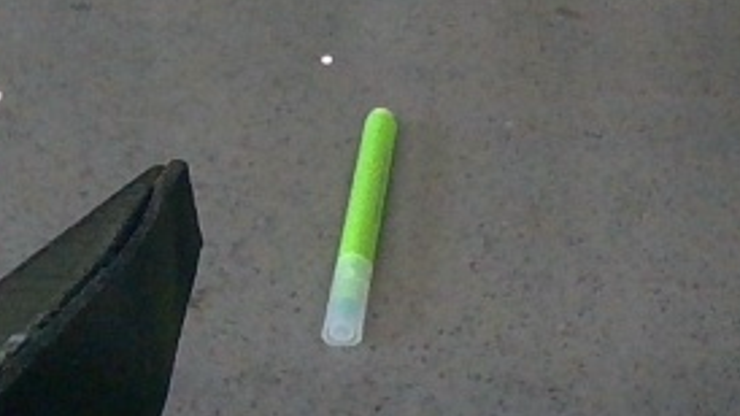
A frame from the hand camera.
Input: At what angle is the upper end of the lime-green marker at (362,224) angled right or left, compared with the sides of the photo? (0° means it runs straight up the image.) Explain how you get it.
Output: Ends: upper (384,109); lower (339,346)
Result: 11° right
